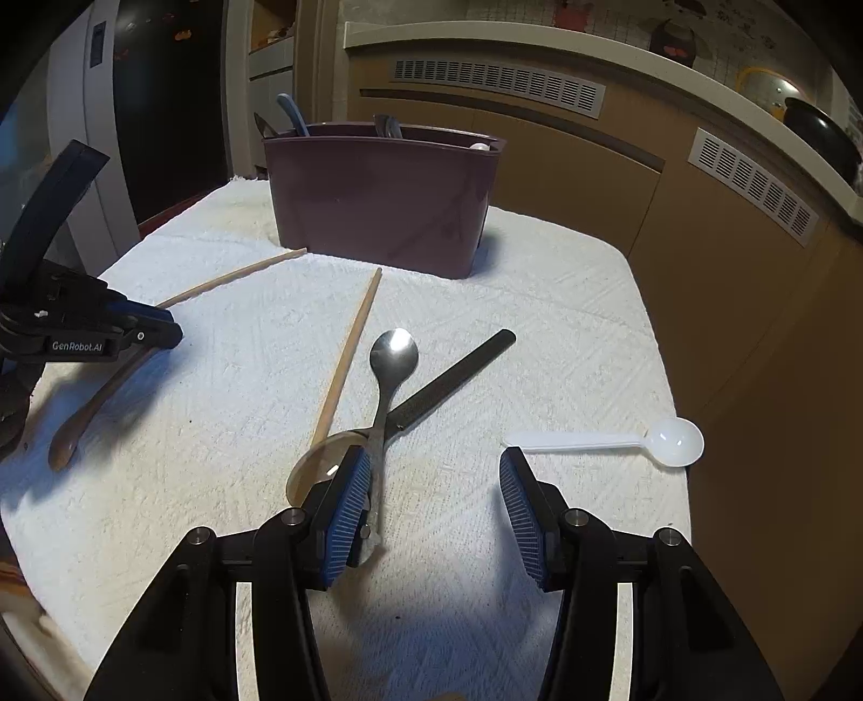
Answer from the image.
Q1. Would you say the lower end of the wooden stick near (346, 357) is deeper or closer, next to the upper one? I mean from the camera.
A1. closer

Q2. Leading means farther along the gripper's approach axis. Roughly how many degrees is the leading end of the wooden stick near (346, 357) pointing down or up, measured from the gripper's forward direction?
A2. 33 degrees up

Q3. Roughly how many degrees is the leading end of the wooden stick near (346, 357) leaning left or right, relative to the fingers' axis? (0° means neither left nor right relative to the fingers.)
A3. 6 degrees right

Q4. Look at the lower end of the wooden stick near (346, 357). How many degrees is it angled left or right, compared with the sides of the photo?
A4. 20 degrees left

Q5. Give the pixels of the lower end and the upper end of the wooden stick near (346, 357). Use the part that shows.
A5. (316, 447) and (380, 268)

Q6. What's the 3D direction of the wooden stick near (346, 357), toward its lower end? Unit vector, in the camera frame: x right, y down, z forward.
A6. [-0.09, 0.71, -0.70]

